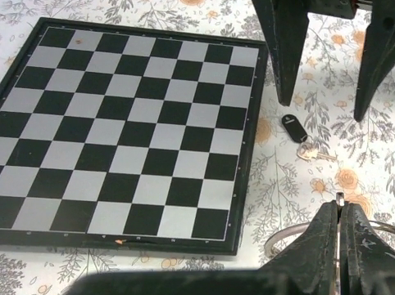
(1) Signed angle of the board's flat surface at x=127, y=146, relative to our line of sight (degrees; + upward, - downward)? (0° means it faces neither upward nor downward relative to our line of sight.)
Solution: 32
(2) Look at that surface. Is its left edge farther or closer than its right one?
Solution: Farther.
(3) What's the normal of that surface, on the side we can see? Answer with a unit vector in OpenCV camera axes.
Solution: (-0.22, -0.49, -0.84)
